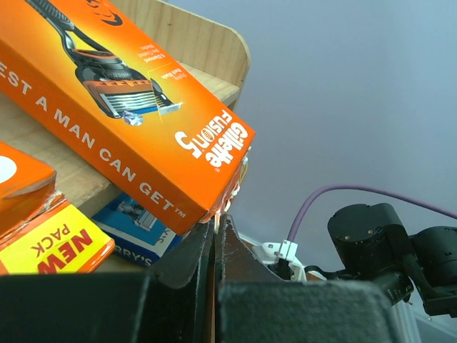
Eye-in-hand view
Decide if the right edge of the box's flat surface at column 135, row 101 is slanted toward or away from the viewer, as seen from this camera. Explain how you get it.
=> Normal (right, down, forward): [0.56, -0.58, -0.59]
Result: Away.
